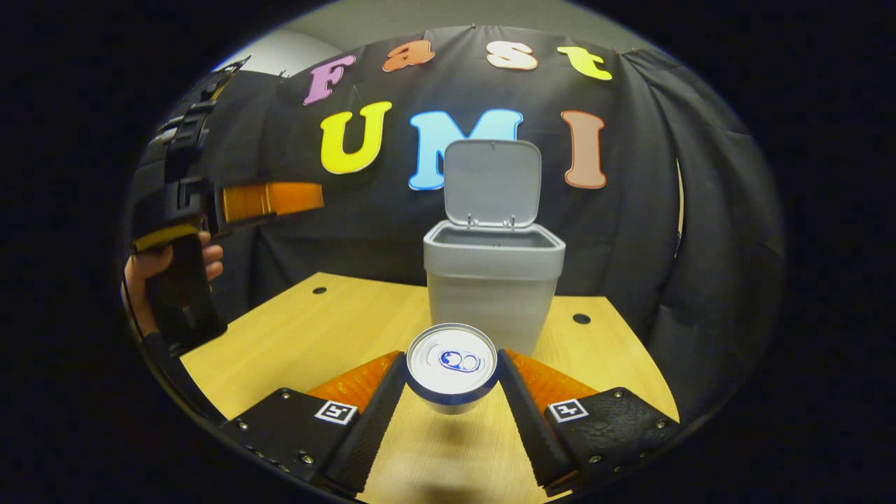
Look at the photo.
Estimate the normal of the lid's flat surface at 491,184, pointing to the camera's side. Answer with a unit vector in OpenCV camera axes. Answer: (-0.16, 0.41, -0.90)
